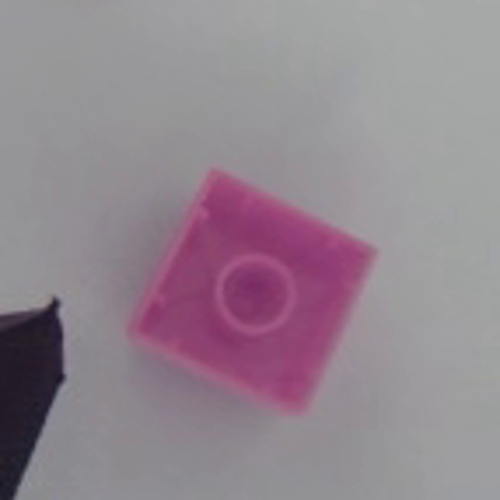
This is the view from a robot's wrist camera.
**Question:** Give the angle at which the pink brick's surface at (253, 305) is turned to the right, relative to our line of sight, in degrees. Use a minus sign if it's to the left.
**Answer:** 0

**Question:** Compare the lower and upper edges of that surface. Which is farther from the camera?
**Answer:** upper

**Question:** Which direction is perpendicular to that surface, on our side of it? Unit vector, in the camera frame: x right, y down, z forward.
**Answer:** [0.00, -0.25, -0.97]

